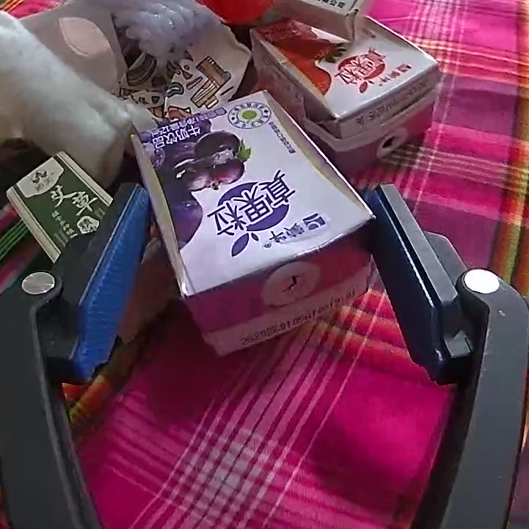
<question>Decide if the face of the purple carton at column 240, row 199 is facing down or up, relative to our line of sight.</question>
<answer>Up.</answer>
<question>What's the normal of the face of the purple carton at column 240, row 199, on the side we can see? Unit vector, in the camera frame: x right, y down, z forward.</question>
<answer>(-0.12, -0.54, -0.84)</answer>
